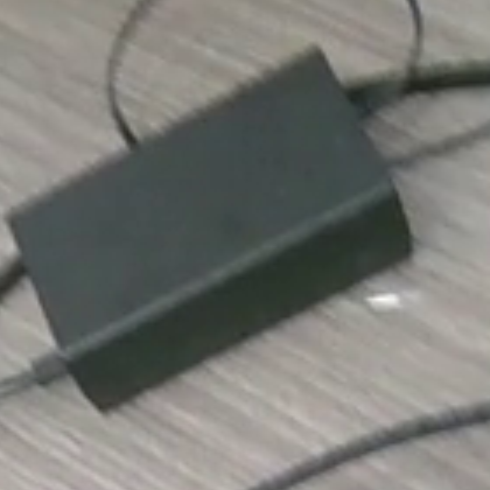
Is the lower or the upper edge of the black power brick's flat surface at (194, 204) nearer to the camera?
The lower edge
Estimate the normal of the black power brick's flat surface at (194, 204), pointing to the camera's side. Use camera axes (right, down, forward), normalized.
[-0.24, -0.54, -0.81]
